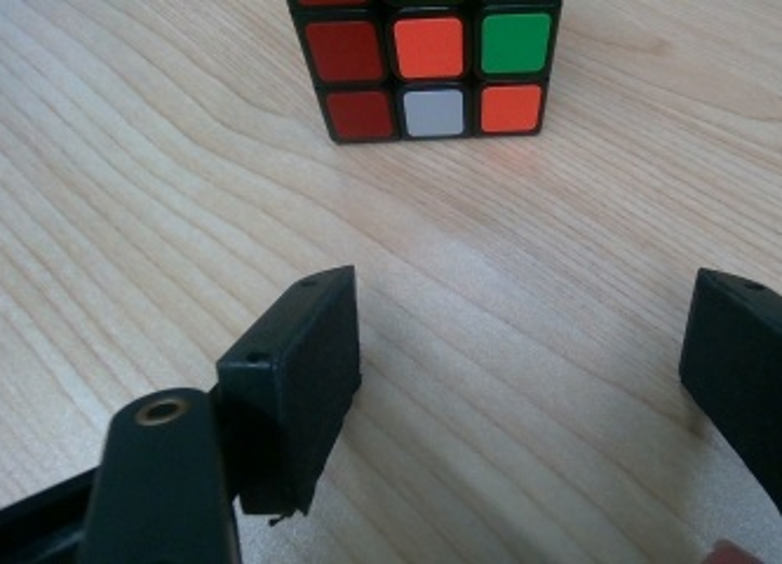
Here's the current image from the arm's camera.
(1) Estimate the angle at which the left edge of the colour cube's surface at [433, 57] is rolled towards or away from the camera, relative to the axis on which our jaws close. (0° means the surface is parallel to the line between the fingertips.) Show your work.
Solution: Normal (right, down, forward): (-0.02, 0.84, -0.55)
Line between the fingertips: (0.99, 0.01, -0.15)
Result: 4° towards the camera
